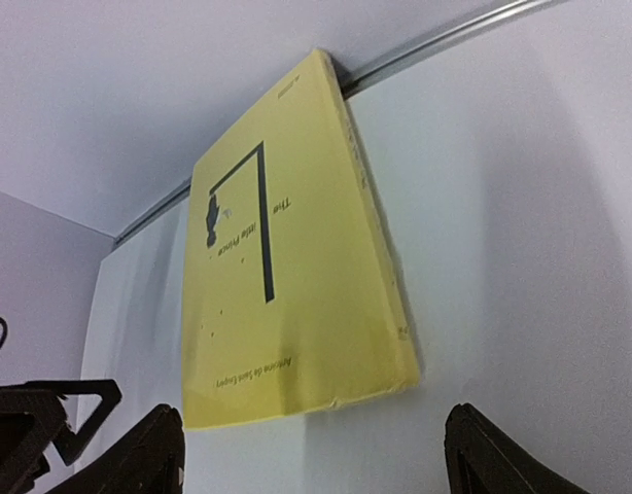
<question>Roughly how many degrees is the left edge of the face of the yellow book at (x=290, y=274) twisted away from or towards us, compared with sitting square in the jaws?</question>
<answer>away by 41 degrees</answer>
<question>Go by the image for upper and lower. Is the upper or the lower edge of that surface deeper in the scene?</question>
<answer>upper</answer>
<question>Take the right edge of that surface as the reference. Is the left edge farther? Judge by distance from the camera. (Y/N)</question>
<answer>Y</answer>
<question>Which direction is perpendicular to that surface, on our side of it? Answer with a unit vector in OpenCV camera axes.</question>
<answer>x=-0.67, y=-0.32, z=-0.67</answer>
